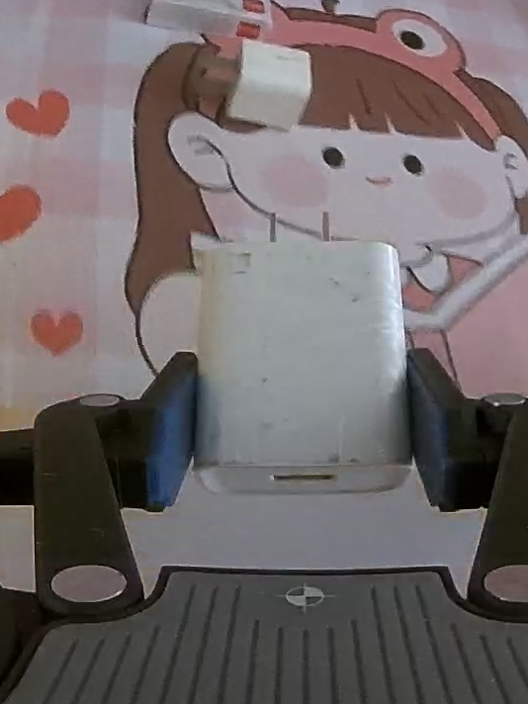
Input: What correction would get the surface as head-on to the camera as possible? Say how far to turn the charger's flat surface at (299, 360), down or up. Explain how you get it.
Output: Normal (right, down, forward): [-0.07, -0.37, -0.93]
Result: Turn it down by 21 degrees
